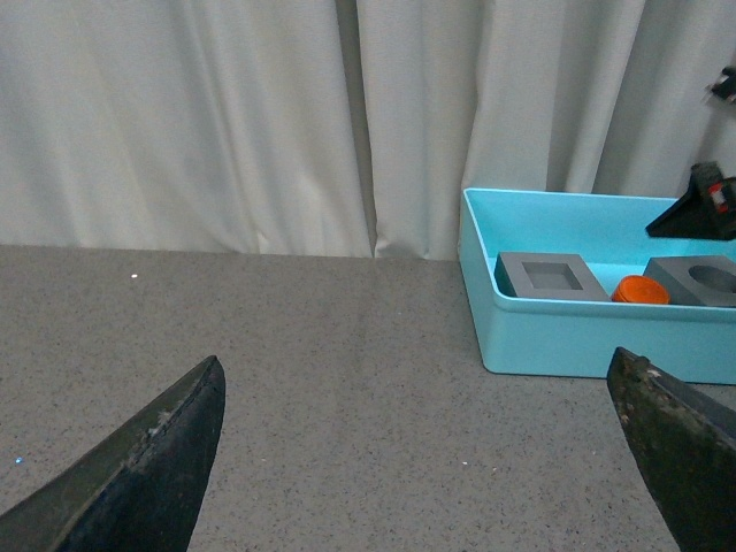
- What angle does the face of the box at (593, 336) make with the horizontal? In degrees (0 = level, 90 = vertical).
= 85 deg
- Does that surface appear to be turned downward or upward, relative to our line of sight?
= down
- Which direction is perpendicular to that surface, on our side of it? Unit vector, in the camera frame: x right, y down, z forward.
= (-0.06, 0.62, -0.79)
